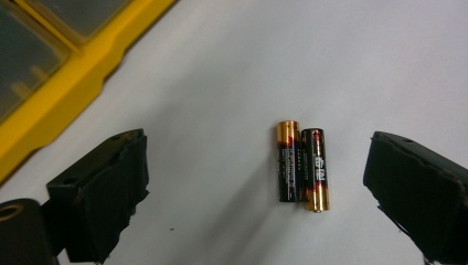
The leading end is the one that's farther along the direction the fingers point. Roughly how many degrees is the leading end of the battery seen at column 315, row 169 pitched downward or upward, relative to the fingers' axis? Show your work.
Ends: upper column 312, row 128; lower column 318, row 211
Axis, lower to upper (right, down, forward): x=0.00, y=-0.98, z=0.20
Fingers: x=0.00, y=-0.30, z=0.95
Result: 61 degrees upward

